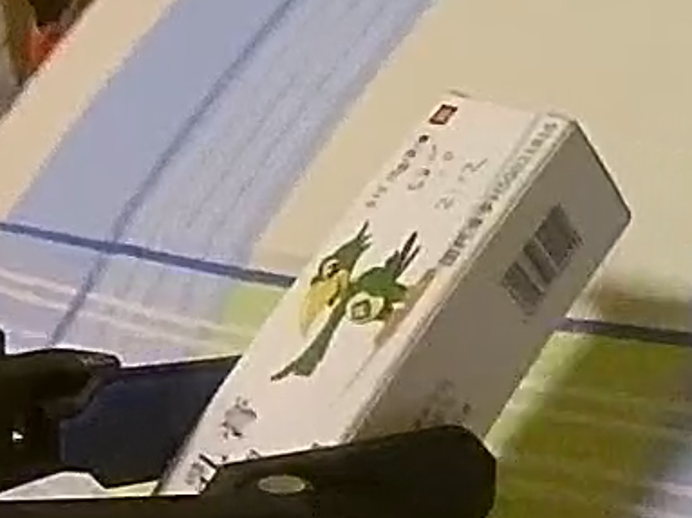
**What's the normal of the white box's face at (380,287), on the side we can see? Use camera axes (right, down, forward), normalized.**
x=-0.54, y=-0.64, z=-0.55

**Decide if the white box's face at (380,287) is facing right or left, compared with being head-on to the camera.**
Left

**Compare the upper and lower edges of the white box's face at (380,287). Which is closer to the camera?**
Lower

